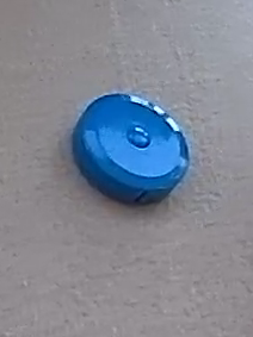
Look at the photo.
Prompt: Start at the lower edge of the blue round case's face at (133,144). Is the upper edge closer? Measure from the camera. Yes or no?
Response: No

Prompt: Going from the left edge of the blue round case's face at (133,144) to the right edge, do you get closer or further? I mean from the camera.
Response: Further

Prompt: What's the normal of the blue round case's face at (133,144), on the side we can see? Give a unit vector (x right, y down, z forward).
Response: [0.39, -0.53, -0.75]

